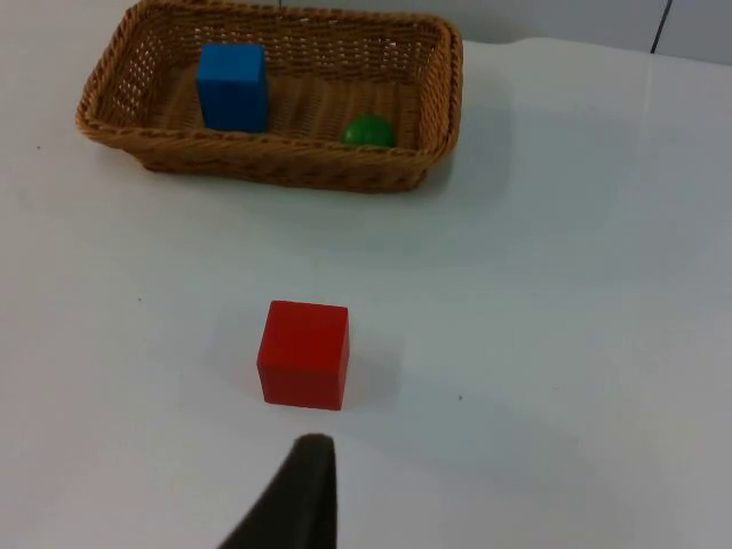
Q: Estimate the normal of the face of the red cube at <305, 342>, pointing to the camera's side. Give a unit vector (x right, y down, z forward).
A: (0.02, -0.64, -0.77)
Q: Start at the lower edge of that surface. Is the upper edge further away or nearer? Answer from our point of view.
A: further away
